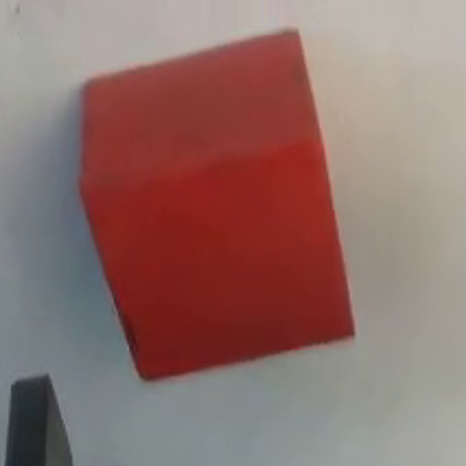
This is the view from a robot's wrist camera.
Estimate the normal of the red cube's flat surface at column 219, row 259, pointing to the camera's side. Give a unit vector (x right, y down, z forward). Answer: x=0.05, y=0.50, z=-0.87
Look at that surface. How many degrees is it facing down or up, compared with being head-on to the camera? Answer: 31 degrees down
